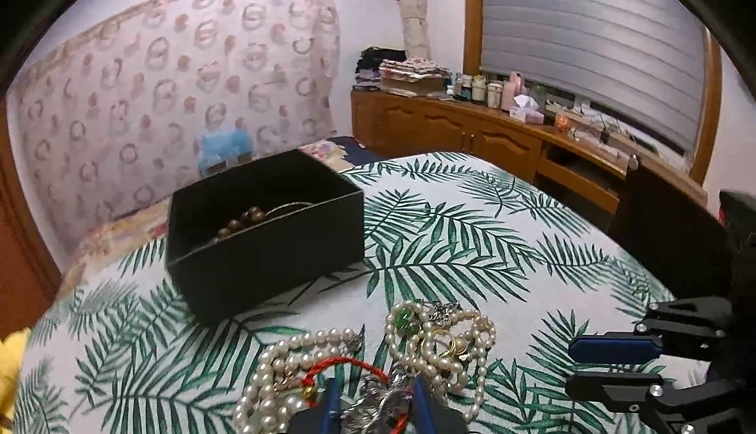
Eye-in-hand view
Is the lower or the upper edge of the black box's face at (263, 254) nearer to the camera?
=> upper
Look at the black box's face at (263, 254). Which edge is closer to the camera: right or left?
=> left
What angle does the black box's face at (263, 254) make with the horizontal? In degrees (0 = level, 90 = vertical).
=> 89 degrees
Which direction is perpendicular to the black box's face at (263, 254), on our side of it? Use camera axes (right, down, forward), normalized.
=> x=0.54, y=0.45, z=-0.71
